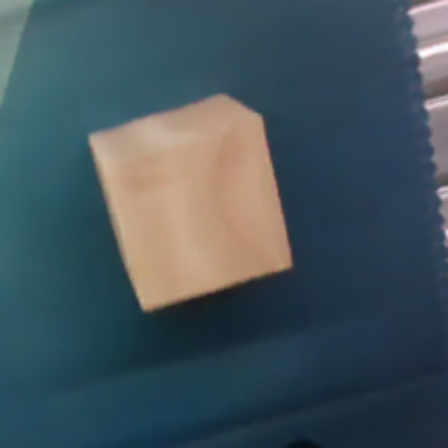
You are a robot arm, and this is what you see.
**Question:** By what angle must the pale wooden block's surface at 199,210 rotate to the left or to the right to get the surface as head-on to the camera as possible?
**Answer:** turn it to the left by 11°

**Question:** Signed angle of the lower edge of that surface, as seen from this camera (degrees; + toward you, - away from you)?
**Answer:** -13

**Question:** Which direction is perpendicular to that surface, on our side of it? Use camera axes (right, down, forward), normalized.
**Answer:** [0.20, 0.24, -0.95]

